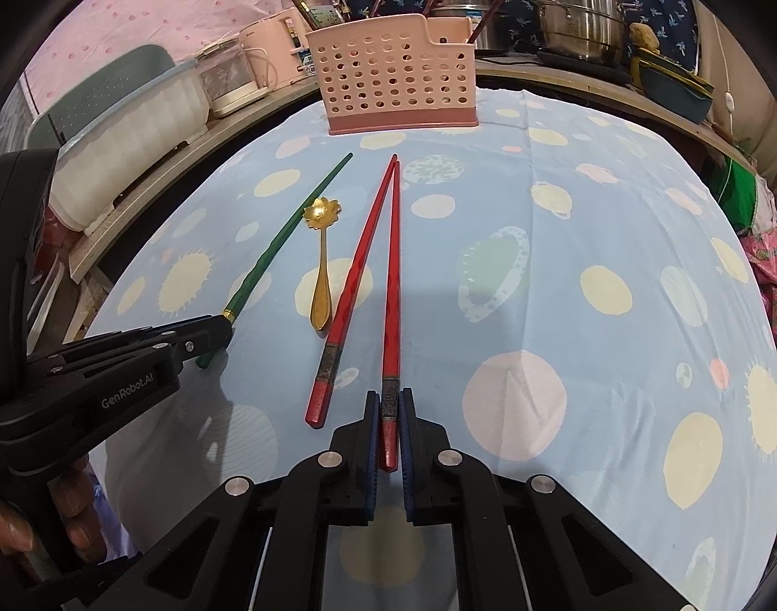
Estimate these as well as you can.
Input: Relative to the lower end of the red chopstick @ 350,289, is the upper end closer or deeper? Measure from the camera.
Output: deeper
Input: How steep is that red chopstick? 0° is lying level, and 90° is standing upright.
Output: 1°
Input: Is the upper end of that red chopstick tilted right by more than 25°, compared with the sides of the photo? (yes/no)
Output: no
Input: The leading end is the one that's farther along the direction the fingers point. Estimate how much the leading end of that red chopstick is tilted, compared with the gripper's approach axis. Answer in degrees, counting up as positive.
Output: 43
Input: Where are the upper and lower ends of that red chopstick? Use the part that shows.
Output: 395,154 and 312,427
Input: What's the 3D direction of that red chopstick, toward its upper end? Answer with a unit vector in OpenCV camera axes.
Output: x=0.16, y=-0.80, z=0.58
